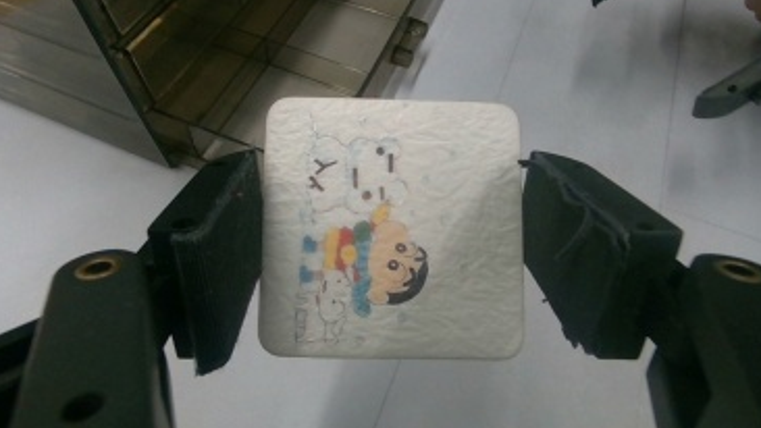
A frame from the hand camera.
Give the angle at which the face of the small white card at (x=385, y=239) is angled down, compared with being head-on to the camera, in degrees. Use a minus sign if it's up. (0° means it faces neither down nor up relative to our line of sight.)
-5
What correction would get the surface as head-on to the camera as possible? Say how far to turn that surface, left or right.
Turn it 4 deg left
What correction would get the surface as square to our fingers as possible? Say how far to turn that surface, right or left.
Turn it 1 deg left
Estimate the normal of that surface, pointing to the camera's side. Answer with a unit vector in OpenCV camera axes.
x=0.06, y=-0.14, z=-0.99
